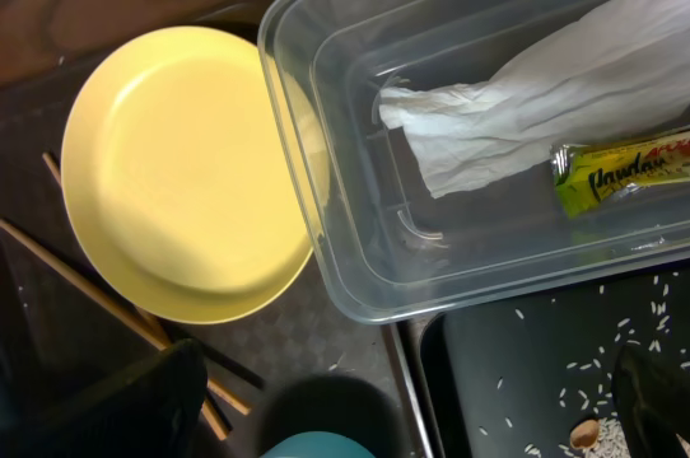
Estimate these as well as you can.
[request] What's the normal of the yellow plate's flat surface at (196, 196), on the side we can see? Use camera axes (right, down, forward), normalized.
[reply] x=-0.29, y=0.12, z=-0.95
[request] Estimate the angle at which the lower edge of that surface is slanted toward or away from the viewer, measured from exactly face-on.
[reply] Away from the viewer by 4°.
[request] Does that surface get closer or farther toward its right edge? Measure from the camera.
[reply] Closer.
